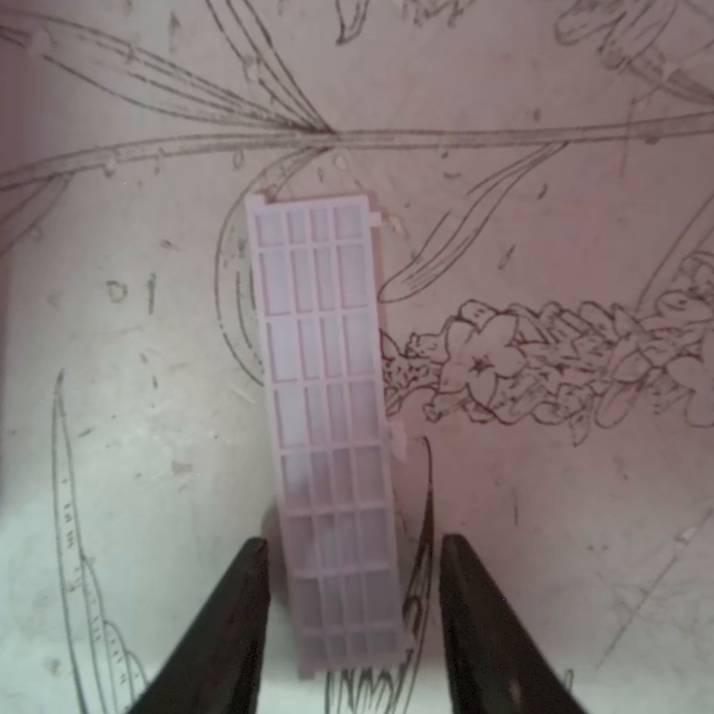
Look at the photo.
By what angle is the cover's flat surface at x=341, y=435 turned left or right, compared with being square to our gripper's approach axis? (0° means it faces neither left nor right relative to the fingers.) 1 degree right
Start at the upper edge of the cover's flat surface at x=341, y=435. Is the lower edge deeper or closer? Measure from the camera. deeper
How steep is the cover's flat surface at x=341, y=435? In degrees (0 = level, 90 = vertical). 0 degrees
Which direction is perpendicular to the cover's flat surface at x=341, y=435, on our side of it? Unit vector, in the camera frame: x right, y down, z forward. x=0.02, y=0.21, z=-0.98
